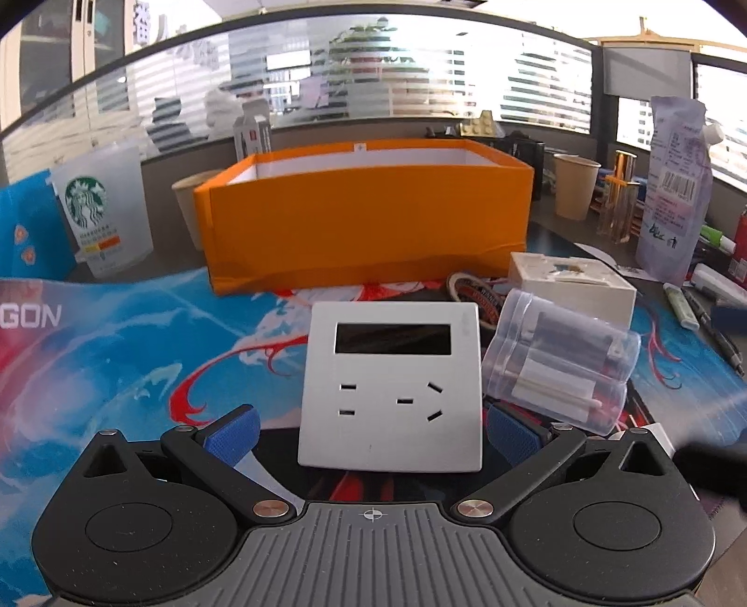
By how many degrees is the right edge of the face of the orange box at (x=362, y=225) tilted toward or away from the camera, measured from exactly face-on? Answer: away by 1 deg
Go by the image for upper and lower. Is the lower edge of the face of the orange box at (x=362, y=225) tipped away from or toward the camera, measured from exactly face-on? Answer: away
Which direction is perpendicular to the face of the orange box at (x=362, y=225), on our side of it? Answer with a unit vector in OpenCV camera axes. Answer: (0.05, 0.51, -0.86)
